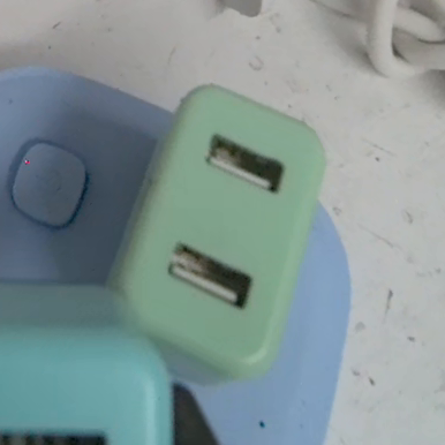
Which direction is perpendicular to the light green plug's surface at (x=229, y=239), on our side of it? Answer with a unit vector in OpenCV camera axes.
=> (0.21, -0.17, -0.96)
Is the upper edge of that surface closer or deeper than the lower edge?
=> Deeper.
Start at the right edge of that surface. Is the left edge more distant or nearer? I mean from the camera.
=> Nearer.
